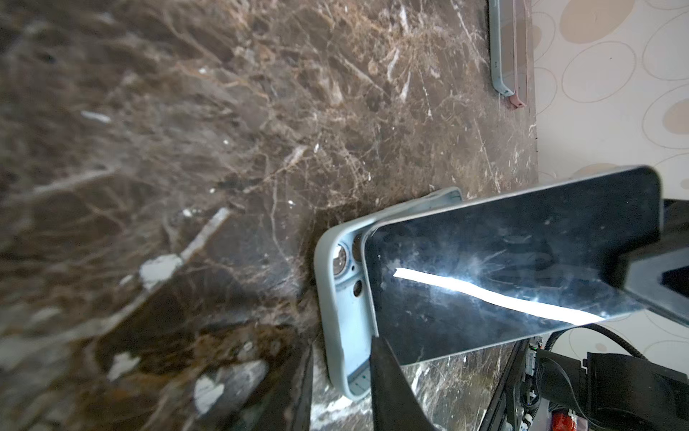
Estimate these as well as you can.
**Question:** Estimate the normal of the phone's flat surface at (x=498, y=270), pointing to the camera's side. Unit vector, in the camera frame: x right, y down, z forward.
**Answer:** x=0.08, y=0.15, z=-0.98

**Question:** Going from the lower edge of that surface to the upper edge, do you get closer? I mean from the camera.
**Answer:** yes

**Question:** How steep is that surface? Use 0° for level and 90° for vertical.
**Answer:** 41 deg

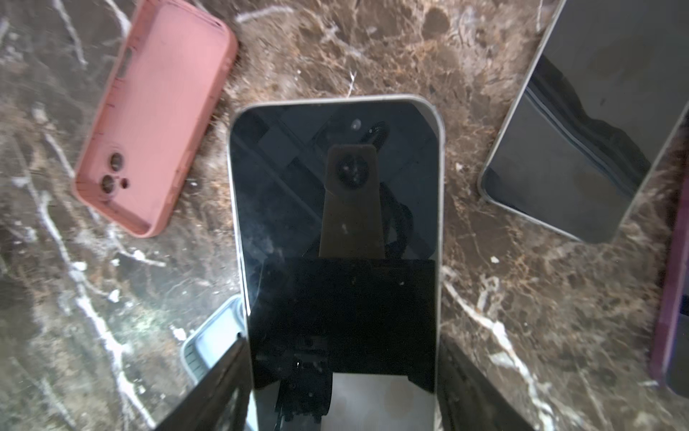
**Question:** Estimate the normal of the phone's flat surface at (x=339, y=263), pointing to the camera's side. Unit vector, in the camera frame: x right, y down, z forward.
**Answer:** x=-0.04, y=0.17, z=-0.99

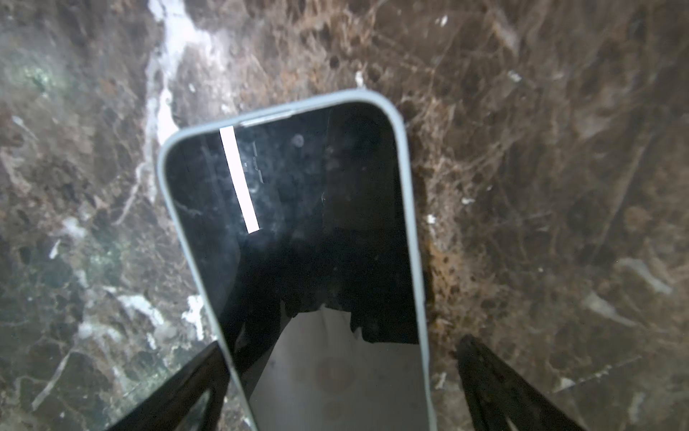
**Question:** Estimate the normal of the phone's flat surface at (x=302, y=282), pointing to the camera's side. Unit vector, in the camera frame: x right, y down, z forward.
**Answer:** x=-0.02, y=0.29, z=-0.96

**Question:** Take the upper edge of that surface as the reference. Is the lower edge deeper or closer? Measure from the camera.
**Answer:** deeper

